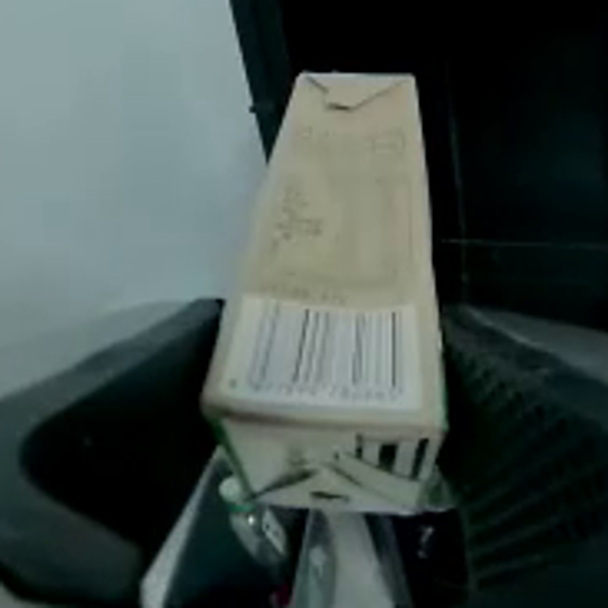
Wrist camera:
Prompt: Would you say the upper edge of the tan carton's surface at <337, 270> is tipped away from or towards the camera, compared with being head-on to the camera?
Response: Away from the camera.

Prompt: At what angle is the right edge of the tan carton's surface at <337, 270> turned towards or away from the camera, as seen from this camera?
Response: Towards the camera by 1°.

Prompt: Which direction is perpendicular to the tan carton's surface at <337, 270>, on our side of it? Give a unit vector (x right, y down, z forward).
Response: [-0.06, -0.57, -0.82]

